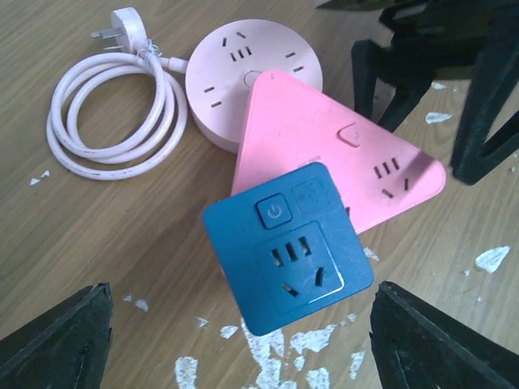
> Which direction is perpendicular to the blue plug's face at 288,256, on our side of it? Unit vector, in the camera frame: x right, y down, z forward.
(0.11, -0.06, -0.99)
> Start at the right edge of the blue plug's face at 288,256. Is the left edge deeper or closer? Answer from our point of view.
Closer
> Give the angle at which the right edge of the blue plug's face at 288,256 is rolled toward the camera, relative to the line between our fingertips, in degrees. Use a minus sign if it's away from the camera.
-3
